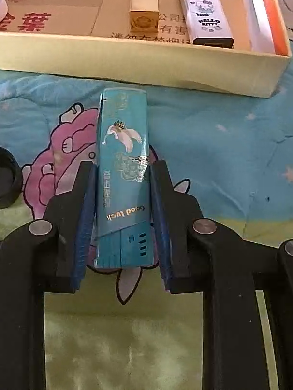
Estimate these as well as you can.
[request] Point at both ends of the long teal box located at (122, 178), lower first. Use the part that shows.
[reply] (125, 268) and (120, 87)
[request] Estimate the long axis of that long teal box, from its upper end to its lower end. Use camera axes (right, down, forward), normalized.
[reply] (0.05, 0.99, -0.16)
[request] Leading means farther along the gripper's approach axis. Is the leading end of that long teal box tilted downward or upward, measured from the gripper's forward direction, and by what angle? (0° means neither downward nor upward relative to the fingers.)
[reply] upward by 46°
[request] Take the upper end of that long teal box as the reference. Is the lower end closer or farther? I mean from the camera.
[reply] closer
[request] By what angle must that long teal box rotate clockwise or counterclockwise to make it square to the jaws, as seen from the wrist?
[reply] turn it clockwise by 2°
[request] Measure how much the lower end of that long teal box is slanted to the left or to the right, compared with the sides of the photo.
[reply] to the right by 1°
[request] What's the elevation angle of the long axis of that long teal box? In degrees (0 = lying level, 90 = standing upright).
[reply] 7°
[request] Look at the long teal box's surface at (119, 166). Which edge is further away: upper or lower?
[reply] the upper edge
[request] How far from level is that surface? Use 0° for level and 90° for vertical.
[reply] 9°
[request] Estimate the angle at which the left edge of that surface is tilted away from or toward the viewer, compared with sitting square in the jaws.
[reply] toward the viewer by 3°
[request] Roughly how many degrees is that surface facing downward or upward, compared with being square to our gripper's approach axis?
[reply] upward by 45°
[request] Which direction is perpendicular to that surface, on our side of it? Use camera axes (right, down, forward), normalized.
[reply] (0.12, -0.19, -0.98)
